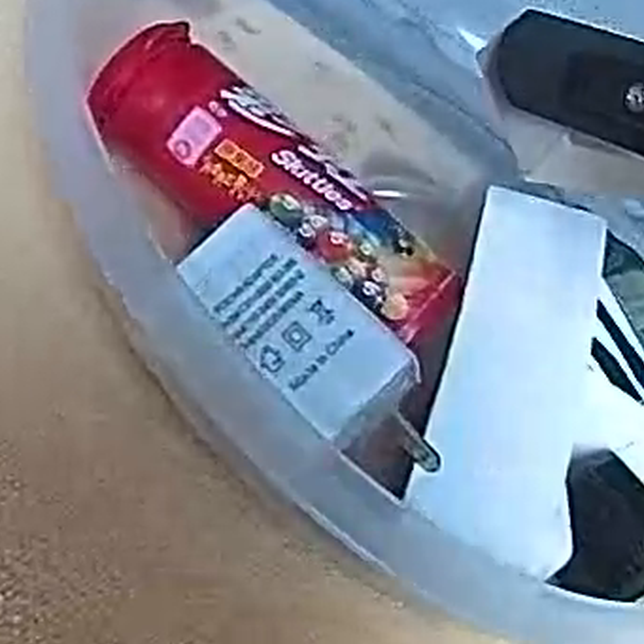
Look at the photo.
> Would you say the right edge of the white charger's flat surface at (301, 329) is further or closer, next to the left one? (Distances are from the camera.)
Further
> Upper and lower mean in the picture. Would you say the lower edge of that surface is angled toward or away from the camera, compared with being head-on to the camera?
Toward
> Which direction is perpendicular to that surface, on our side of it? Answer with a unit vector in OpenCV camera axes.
x=0.19, y=-0.46, z=-0.87
